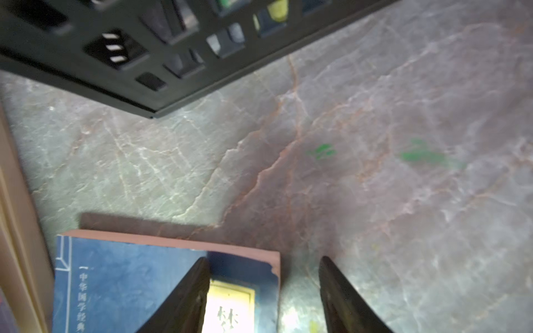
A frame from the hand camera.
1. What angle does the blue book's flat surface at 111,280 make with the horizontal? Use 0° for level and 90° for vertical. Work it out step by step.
Normal (right, down, forward): [-0.05, 0.02, -1.00]
Up: [-0.10, 0.00, -1.00]
Result: 3 degrees
